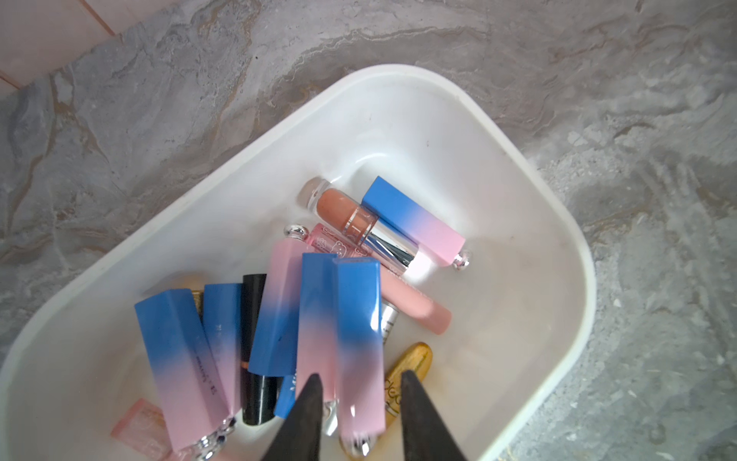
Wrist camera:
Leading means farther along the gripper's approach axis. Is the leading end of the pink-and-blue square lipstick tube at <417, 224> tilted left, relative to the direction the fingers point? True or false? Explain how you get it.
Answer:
Ends: left <369, 187>; right <467, 264>
Axis, right to left (right, down, forward): x=-0.81, y=-0.59, z=0.01
Fingers: x=-0.02, y=-0.44, z=0.90
Result: true
